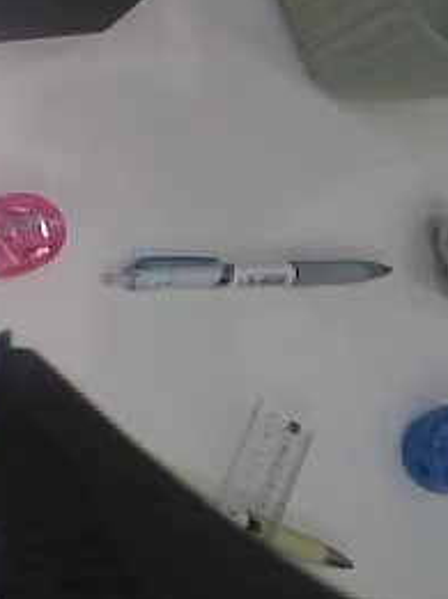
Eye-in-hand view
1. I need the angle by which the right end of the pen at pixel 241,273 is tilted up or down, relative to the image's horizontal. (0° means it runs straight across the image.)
0°.
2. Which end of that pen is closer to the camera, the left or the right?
The left end.
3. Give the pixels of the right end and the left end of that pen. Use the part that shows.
392,273 and 104,273
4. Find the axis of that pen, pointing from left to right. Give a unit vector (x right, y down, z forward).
x=0.86, y=-0.03, z=0.52
